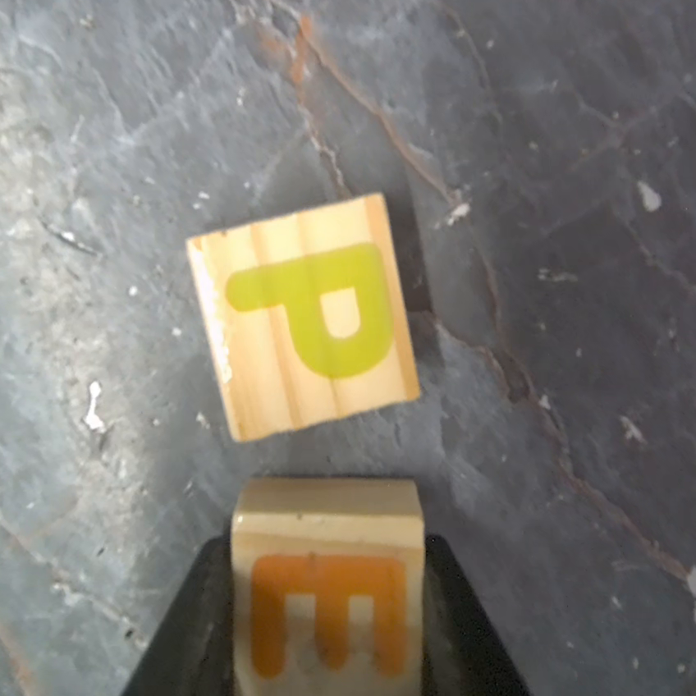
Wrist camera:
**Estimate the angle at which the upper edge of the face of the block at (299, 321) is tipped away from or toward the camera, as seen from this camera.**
12 degrees toward

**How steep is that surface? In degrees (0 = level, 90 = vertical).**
1 degree

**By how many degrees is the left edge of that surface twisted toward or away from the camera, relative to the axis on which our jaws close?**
6 degrees toward

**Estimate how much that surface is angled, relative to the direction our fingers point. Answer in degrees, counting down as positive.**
-20

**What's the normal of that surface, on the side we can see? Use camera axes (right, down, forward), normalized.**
x=0.13, y=0.25, z=-0.96

